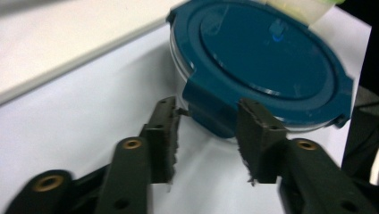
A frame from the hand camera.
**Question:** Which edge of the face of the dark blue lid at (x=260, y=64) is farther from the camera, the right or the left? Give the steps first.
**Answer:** Normal (right, down, forward): x=0.21, y=-0.53, z=-0.82
Result: the right edge

